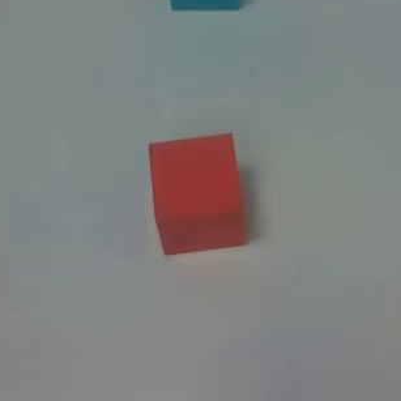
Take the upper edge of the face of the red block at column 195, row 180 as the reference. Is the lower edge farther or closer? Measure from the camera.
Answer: Closer
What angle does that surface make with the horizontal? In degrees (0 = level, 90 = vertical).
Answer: 5 deg
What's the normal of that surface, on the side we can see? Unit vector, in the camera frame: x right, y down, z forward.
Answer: [-0.03, -0.42, -0.91]
